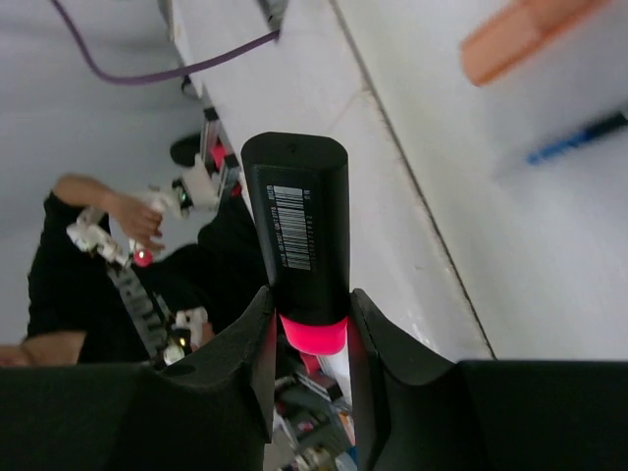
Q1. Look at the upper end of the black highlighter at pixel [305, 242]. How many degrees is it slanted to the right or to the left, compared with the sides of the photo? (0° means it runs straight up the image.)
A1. Left by 7°.

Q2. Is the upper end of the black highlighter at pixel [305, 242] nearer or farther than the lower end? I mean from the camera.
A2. Nearer.

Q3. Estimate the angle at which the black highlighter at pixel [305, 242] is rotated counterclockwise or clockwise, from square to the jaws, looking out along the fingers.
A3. CCW by 3°.

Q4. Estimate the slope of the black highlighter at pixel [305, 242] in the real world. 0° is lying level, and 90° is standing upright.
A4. 4°.

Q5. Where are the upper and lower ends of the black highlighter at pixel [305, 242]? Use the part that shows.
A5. [290, 129] and [320, 356]

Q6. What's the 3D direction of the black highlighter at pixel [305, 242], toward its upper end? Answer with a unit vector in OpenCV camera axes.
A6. (-0.07, -0.69, -0.72)

